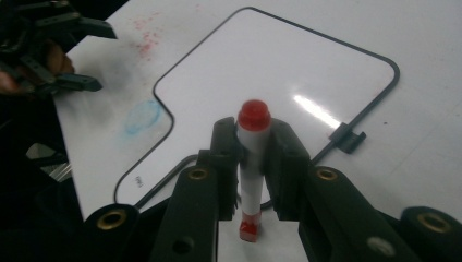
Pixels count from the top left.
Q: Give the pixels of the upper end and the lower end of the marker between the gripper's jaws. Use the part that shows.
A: (254, 99) and (251, 241)
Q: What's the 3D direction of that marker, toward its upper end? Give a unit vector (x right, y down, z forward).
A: x=-0.04, y=-0.79, z=-0.61
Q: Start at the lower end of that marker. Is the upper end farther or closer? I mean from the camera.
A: Closer.
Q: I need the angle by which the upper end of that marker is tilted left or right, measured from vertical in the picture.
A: Right by 2 degrees.
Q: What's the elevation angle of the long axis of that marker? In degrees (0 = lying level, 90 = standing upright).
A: 61 degrees.
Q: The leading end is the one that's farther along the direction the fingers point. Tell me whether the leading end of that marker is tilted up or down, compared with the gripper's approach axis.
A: Down.
